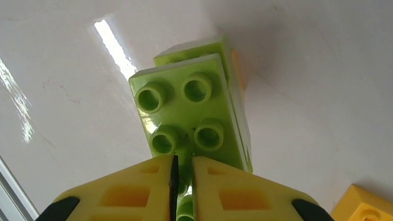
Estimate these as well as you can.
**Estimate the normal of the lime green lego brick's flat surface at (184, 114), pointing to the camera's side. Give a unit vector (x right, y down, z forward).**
[-0.10, 0.38, -0.92]

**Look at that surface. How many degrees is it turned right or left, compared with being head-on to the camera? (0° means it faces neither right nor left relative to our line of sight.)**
left by 8°

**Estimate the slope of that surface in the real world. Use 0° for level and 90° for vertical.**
4°

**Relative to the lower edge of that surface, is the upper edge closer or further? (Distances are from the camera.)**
closer

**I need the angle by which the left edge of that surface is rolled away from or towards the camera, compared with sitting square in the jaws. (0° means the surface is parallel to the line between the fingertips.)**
away from the camera by 8°

